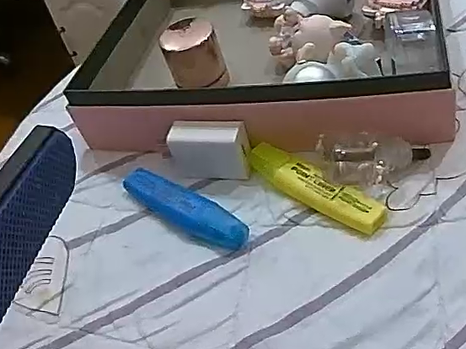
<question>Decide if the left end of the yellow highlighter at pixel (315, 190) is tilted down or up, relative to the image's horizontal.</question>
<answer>up</answer>
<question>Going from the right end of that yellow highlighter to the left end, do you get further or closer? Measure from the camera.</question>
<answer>further</answer>
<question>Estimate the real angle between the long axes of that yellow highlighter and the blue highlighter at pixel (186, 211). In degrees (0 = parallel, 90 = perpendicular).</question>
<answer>8 degrees</answer>
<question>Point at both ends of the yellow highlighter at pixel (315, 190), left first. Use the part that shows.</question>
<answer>(248, 151) and (383, 227)</answer>
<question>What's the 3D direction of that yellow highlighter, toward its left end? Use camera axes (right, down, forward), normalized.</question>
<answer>[-0.66, -0.45, 0.60]</answer>
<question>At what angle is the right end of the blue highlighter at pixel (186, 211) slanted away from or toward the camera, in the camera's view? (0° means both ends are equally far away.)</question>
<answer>40 degrees toward the camera</answer>
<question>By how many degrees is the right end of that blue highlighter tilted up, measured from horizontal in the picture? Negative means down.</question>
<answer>-30</answer>
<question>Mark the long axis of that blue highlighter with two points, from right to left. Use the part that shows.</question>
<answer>(248, 244) and (125, 175)</answer>
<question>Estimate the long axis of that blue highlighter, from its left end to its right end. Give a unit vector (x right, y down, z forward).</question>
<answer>[0.73, 0.33, -0.60]</answer>
